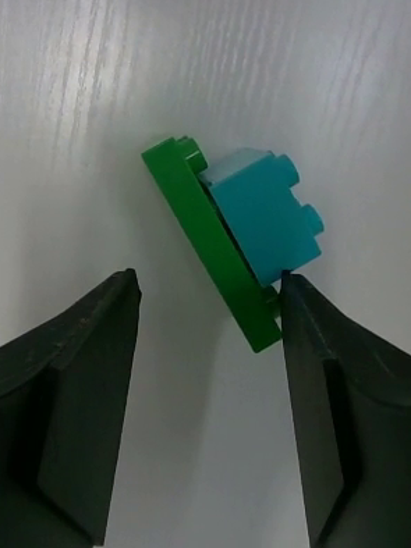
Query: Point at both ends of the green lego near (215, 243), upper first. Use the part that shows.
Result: (156, 144) and (273, 343)
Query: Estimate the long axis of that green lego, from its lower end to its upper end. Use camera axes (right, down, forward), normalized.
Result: (-0.51, -0.84, -0.18)
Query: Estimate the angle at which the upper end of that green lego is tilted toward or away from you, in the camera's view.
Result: Toward me by 9°
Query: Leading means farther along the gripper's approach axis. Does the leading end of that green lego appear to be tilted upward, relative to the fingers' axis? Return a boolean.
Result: True
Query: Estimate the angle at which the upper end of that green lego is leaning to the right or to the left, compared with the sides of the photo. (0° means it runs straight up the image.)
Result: To the left by 31°
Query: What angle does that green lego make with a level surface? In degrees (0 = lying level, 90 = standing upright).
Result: 6°
